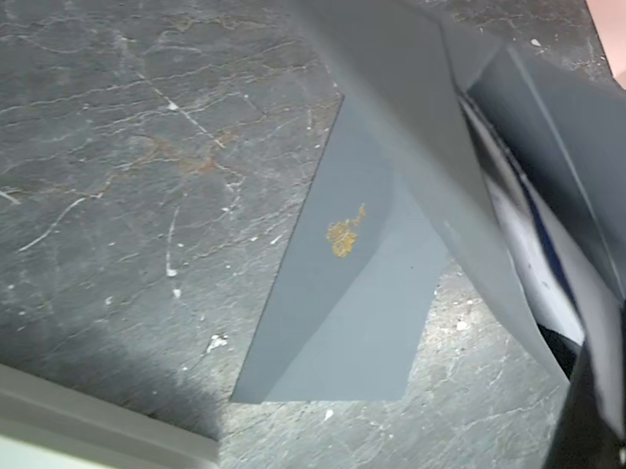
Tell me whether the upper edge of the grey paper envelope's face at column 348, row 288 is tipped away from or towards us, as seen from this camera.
Towards us
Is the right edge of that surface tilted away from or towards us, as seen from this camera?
Away from us
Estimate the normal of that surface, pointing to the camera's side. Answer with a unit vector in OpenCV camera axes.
[0.12, 0.25, -0.96]
